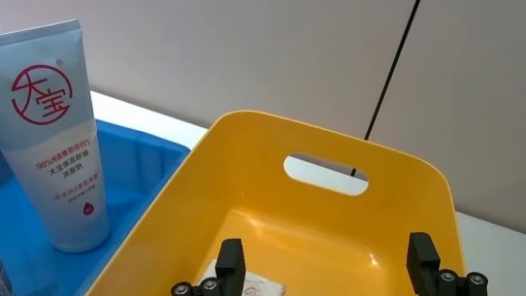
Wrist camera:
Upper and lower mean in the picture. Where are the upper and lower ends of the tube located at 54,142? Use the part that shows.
25,15 and 78,252
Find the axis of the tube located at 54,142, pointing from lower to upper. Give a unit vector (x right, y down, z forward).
(0.16, -0.83, -0.53)
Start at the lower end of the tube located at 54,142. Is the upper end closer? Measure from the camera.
Yes.
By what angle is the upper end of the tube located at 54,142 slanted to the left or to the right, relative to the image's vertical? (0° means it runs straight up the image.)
12 deg to the left.
